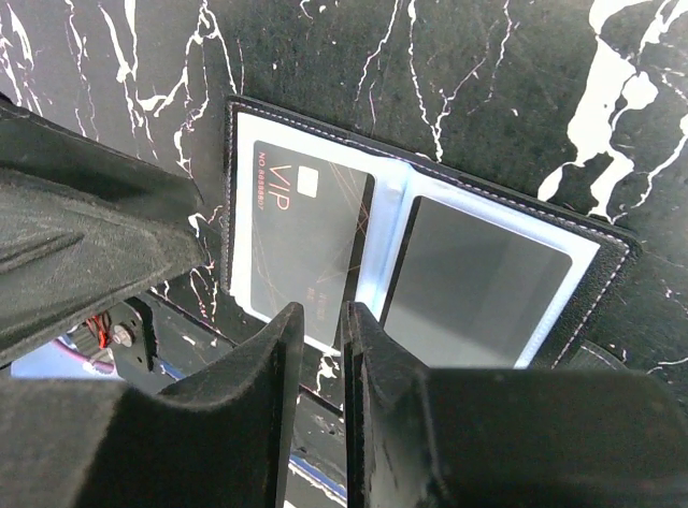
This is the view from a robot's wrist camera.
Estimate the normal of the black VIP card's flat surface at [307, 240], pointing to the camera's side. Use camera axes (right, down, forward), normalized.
[-0.50, 0.38, -0.77]
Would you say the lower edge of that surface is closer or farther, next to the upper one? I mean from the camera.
Farther
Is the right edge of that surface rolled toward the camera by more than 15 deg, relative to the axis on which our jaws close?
Yes
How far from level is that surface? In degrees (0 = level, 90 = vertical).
2 deg
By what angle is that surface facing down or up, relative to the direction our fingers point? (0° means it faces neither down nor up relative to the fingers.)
22 deg up
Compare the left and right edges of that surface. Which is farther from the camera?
The left edge
